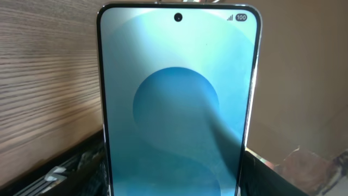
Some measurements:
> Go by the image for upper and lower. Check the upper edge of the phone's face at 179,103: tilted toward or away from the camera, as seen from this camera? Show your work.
Normal (right, down, forward): (0.01, 0.21, -0.98)
Result: Toward.
